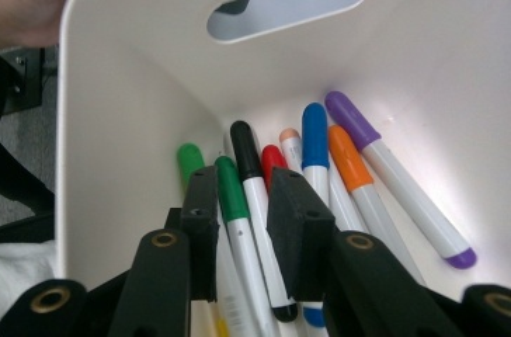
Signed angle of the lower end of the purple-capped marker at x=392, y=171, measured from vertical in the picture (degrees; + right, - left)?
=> 39
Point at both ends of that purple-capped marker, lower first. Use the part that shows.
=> x=468, y=266 and x=329, y=93
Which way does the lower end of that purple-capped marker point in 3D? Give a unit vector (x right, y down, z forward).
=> x=0.54, y=0.82, z=-0.18
